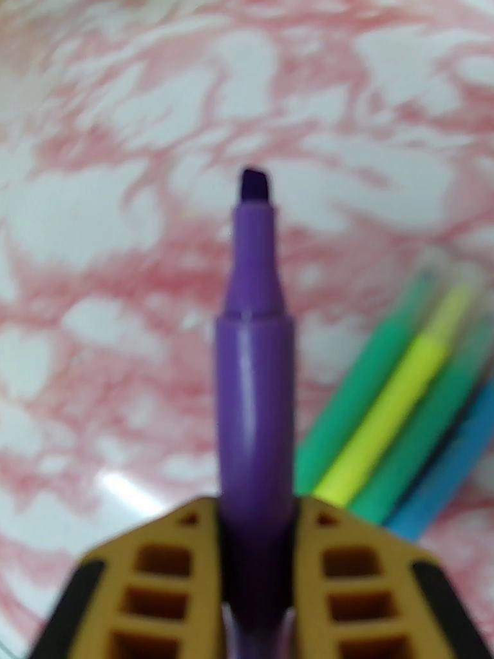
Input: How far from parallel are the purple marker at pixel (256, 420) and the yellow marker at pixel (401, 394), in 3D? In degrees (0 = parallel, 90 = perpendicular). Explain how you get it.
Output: Ends: upper (253, 169); lower (262, 658)
Axis, lower to upper (right, down, forward): x=-0.02, y=-1.00, z=-0.07
Other ends: upper (466, 279); lower (326, 504)
Other axis, lower to upper: x=0.56, y=-0.83, z=0.03
Result: 35 degrees.
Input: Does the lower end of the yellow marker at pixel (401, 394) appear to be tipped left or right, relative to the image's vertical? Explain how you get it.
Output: Ends: lower (326, 504); upper (466, 279)
Result: Left.
